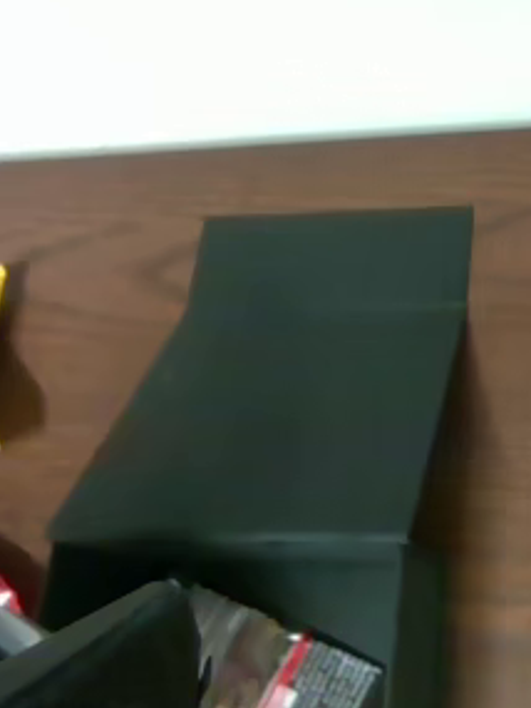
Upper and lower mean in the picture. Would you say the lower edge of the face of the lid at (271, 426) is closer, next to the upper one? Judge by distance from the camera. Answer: Yes.
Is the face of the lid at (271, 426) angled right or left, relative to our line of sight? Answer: Left.
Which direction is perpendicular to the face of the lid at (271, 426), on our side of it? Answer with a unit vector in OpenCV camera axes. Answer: (-0.32, -0.73, -0.60)
